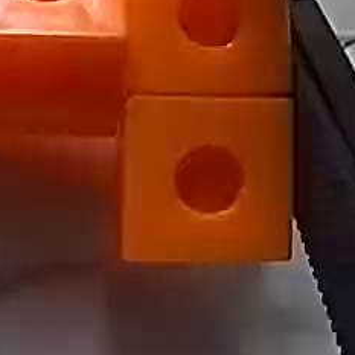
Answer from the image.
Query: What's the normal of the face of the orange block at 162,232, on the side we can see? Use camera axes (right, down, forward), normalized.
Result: [0.10, -0.05, -0.99]
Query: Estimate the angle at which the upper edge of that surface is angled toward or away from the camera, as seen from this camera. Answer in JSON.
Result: {"direction": "none", "degrees": 0}
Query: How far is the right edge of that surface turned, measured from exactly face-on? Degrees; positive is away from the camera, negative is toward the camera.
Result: 5
